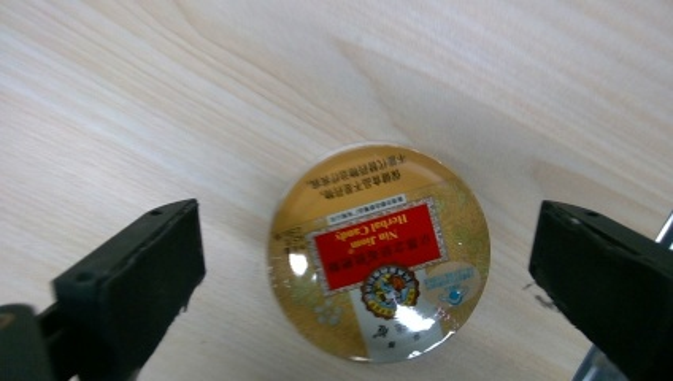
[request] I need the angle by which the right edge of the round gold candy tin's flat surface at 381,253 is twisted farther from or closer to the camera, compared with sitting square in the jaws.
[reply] Farther by 2°
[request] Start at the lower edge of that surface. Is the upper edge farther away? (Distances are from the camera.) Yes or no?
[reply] No
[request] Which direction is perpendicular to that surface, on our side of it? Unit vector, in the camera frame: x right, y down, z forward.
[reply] (0.04, 0.08, -1.00)
